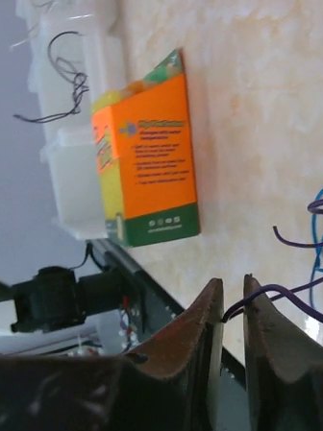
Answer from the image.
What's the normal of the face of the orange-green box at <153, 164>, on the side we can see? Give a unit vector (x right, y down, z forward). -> (0.35, 0.08, -0.93)
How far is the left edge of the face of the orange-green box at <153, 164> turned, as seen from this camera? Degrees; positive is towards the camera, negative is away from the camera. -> 20
